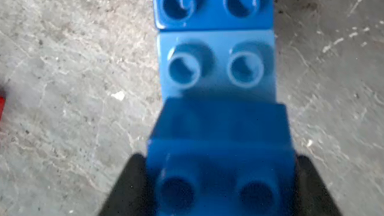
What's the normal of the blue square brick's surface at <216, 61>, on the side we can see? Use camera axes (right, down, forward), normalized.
(-0.09, 0.44, -0.90)
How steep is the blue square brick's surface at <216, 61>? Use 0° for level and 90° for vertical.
5°
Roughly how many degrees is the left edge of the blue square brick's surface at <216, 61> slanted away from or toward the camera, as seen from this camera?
Away from the camera by 2°
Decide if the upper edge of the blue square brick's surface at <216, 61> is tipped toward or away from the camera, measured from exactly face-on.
Toward the camera
